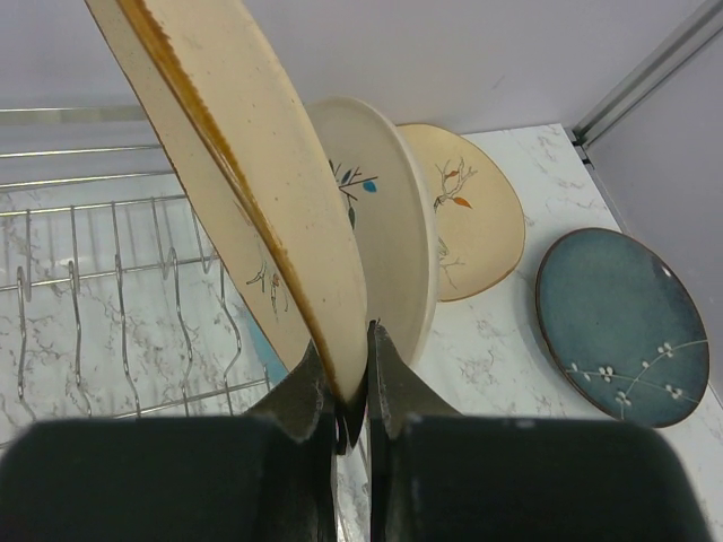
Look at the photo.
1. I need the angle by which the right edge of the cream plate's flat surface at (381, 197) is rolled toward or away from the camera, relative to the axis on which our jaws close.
47 degrees toward
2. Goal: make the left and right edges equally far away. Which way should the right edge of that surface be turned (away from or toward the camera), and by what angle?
turn it 45 degrees away from the camera
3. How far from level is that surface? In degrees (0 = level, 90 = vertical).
66 degrees
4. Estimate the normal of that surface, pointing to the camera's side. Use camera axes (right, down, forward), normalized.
[-0.73, 0.00, -0.69]
